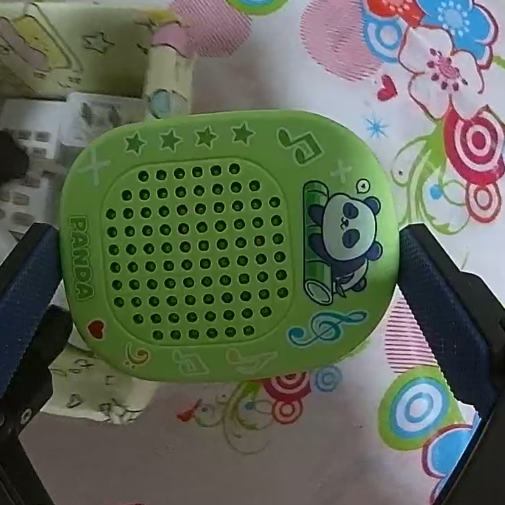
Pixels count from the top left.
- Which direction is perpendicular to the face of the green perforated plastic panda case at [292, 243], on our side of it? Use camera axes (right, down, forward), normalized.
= x=0.03, y=0.11, z=-0.99
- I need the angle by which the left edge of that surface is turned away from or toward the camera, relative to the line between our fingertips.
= away from the camera by 1 degree
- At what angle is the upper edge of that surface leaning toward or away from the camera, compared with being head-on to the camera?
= toward the camera by 5 degrees
